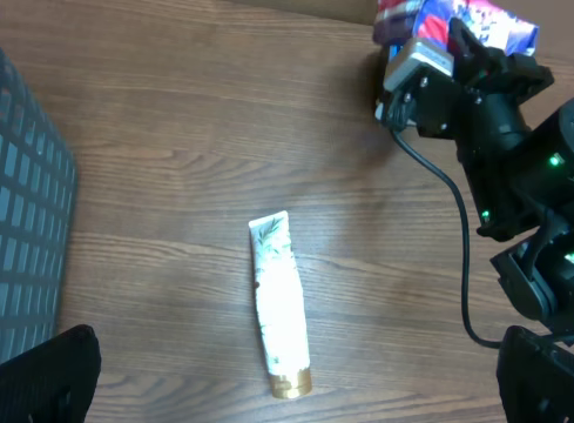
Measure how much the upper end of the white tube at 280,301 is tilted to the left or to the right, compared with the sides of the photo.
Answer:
9 deg left.
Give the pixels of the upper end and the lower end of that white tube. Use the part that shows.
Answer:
265,214 and 295,397
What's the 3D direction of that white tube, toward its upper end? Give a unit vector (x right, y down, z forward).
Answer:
[-0.17, -0.97, 0.16]
